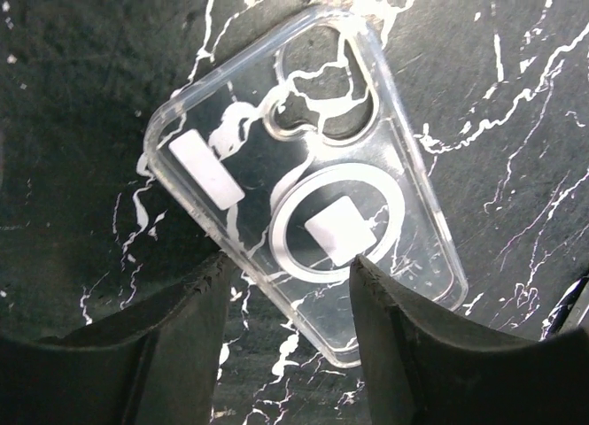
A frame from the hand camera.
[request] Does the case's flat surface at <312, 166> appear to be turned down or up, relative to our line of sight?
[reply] down
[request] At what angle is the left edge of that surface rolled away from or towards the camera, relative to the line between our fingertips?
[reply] towards by 14 degrees
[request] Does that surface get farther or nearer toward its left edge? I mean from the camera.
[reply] nearer
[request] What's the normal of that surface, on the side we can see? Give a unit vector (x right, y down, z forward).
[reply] x=0.24, y=0.50, z=-0.83
